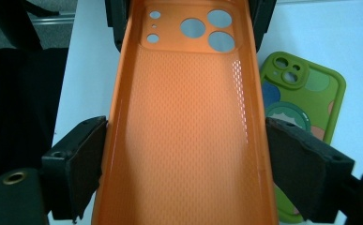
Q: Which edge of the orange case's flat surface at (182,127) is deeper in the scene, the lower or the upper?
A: Upper
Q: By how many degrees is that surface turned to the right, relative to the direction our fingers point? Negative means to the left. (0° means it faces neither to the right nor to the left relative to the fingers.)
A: -2
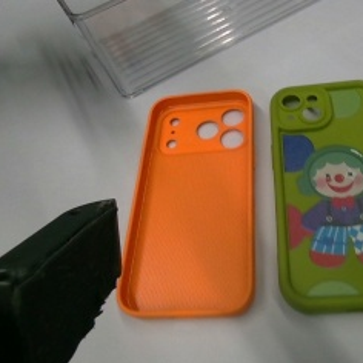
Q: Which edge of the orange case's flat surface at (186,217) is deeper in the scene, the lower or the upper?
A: Upper
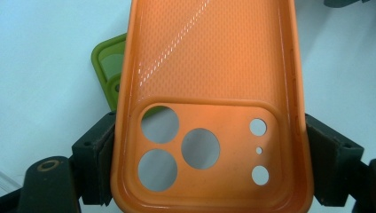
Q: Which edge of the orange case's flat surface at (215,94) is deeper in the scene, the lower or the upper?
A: Upper
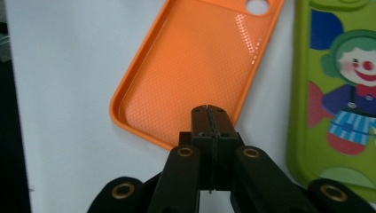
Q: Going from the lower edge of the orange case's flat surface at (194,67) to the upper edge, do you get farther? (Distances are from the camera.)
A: Yes
